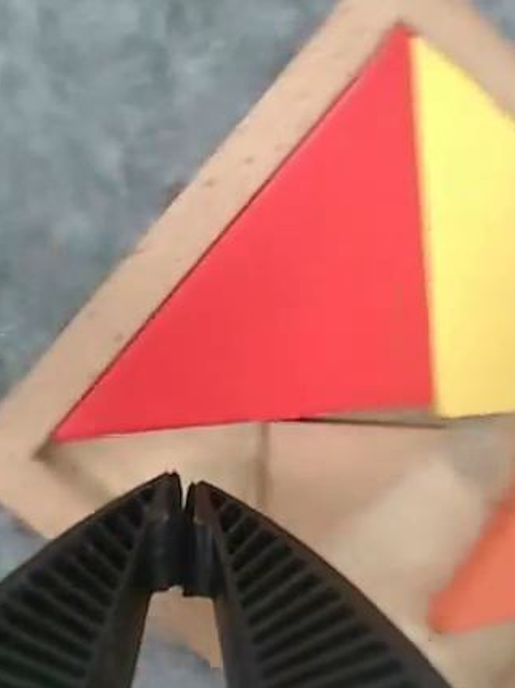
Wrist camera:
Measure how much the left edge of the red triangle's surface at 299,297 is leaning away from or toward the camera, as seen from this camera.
Toward the camera by 12°
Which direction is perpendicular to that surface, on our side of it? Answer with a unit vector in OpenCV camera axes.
(0.15, 0.01, -0.99)
